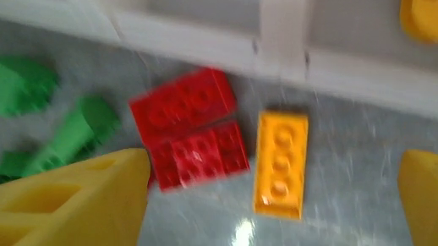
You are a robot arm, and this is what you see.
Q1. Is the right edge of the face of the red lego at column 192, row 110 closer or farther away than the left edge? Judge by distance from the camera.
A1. Closer

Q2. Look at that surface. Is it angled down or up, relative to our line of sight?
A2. Down

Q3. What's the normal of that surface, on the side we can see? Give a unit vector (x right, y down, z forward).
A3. [-0.34, 0.23, -0.91]

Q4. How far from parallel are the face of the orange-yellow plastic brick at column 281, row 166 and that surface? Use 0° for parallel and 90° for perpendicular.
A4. 4 degrees

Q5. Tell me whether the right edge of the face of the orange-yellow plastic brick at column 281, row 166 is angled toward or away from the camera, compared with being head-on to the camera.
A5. Toward

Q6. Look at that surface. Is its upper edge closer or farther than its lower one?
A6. Closer

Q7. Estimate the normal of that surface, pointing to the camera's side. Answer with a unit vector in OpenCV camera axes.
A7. [-0.34, 0.16, -0.93]

